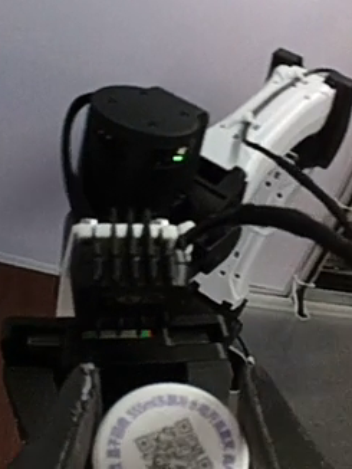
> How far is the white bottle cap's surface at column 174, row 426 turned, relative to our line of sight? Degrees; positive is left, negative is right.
-6
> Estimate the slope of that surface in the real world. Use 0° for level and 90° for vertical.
38 deg
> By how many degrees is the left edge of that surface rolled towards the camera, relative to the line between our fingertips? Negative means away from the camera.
5
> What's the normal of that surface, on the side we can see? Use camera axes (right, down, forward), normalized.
(0.11, -0.36, -0.93)
